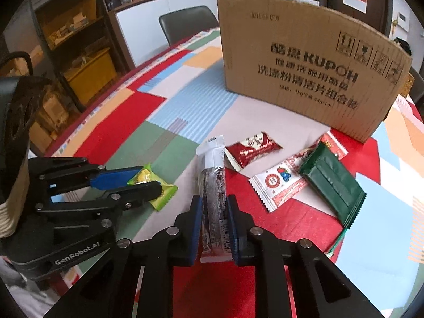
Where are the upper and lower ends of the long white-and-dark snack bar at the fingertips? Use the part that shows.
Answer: (x=211, y=136) and (x=217, y=262)
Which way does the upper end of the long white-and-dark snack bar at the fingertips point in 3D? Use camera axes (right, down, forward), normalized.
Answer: x=-0.04, y=-0.87, z=0.49
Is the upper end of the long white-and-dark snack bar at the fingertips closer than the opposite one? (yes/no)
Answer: no
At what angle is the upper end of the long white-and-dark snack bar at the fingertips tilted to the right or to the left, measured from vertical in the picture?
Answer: to the left by 3°
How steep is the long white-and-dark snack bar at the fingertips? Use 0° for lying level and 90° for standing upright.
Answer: 3°
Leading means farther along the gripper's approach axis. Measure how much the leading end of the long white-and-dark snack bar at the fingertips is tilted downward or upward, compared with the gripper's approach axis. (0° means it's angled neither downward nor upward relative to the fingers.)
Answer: upward by 45°
